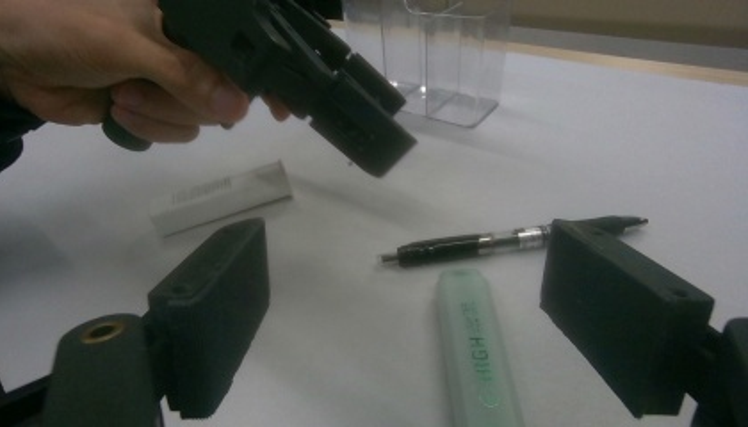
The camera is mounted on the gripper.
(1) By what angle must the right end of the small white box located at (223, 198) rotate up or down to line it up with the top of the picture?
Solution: turn it 18 degrees down
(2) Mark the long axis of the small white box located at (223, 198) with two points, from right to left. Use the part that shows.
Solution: (288, 178) and (151, 221)
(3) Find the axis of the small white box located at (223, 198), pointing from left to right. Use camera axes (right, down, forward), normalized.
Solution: [0.92, -0.32, 0.21]
